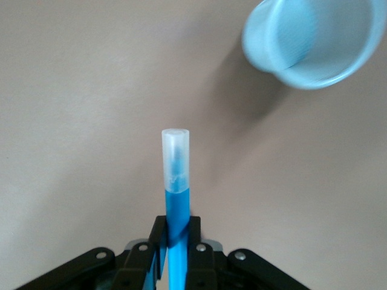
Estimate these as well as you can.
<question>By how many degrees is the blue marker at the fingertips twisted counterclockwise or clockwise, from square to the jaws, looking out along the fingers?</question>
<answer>0 degrees</answer>
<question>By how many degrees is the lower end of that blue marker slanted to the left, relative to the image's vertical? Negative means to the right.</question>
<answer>-2</answer>
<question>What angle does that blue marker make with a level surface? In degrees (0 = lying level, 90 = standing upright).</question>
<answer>9 degrees</answer>
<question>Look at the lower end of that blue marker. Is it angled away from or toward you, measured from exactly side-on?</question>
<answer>away</answer>
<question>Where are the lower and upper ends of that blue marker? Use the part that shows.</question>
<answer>column 179, row 289 and column 174, row 128</answer>
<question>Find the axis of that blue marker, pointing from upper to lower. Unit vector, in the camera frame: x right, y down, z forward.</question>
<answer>(0.01, 0.97, 0.22)</answer>
